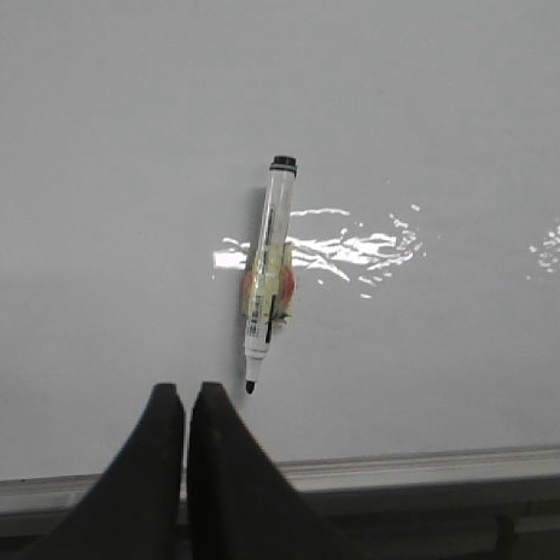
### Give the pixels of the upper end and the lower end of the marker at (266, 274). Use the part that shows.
(285, 156) and (247, 392)

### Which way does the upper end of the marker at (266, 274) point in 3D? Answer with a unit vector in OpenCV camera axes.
[0.16, -0.99, -0.05]

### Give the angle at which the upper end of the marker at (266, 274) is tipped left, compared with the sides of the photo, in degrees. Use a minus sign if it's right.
-9

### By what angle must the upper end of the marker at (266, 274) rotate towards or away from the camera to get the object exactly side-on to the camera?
Turn it away from the camera by 3 degrees.

